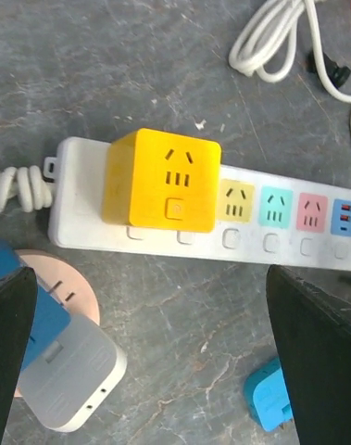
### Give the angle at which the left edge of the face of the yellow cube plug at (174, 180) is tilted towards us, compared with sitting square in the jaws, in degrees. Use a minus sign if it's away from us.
22

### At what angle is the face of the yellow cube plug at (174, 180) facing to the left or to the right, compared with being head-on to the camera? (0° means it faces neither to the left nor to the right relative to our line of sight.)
Right by 25°.

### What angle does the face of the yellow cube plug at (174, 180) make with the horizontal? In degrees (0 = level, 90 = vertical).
2°.

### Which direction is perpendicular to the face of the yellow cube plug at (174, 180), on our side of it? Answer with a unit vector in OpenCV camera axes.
(0.43, 0.02, -0.90)

